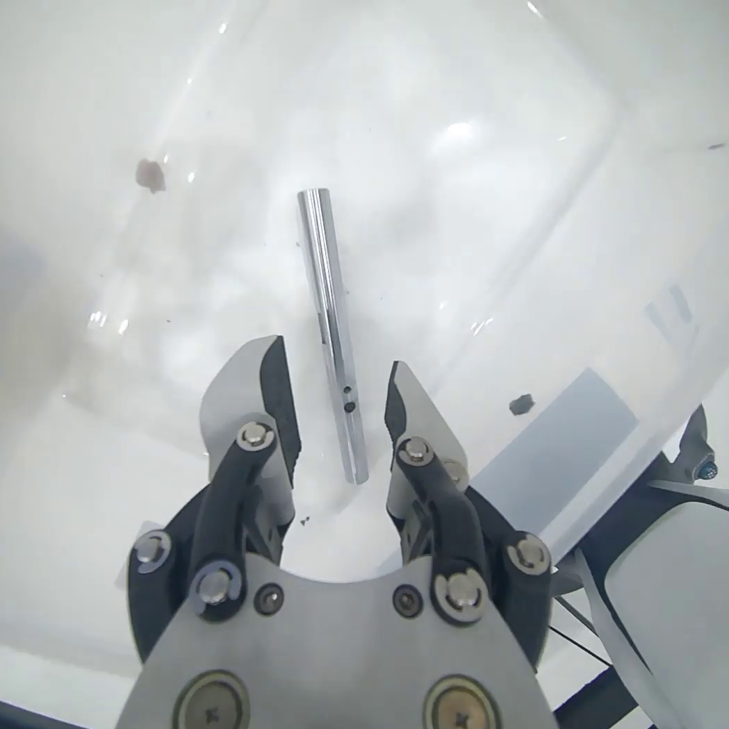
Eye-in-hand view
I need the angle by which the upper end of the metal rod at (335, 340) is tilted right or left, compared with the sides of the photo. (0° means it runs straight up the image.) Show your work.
Ends: upper (311, 188); lower (358, 484)
Result: 9° left
